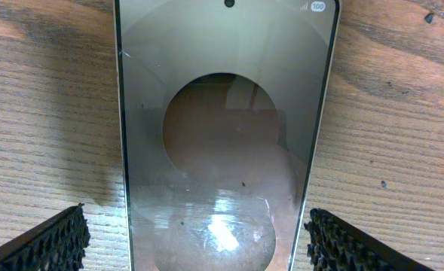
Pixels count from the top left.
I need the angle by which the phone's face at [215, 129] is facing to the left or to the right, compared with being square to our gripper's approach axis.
3 deg right
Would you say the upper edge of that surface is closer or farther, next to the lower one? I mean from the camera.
closer
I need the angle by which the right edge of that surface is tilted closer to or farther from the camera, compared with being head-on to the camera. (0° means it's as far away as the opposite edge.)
5 deg farther
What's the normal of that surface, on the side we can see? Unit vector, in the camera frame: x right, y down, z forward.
x=0.11, y=0.31, z=-0.95
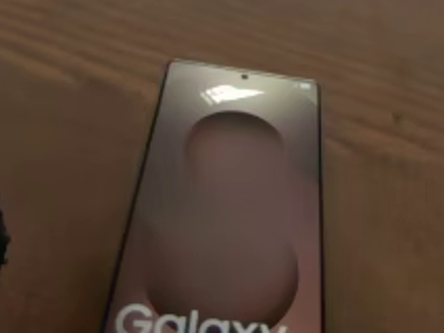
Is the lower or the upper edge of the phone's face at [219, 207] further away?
upper
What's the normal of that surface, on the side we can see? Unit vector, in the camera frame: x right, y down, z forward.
x=0.14, y=-0.61, z=-0.78
